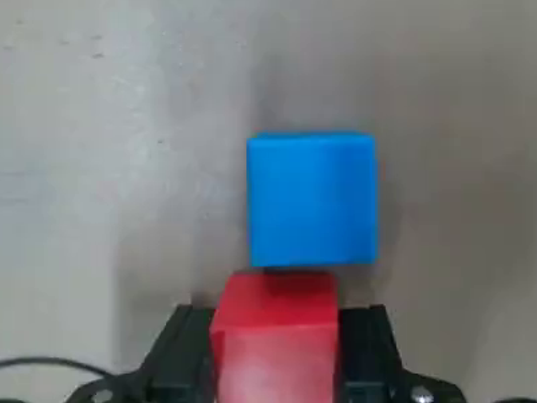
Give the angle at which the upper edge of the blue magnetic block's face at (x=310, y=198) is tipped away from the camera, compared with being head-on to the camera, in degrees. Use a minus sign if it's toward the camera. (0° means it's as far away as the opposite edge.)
-8
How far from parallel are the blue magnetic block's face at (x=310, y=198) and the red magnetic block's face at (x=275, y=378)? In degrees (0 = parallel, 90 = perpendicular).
4°
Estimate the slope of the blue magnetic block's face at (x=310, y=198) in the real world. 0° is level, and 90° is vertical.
2°
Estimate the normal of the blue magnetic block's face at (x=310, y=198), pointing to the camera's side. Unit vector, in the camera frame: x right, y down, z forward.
(-0.04, 0.14, -0.99)
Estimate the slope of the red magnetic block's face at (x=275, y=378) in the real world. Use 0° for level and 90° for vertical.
3°
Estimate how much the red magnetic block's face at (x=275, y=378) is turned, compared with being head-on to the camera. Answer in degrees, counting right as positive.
-4
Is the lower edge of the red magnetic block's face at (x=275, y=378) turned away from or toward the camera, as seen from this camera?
Away
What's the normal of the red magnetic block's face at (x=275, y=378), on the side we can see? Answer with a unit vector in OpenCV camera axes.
(-0.08, 0.18, -0.98)
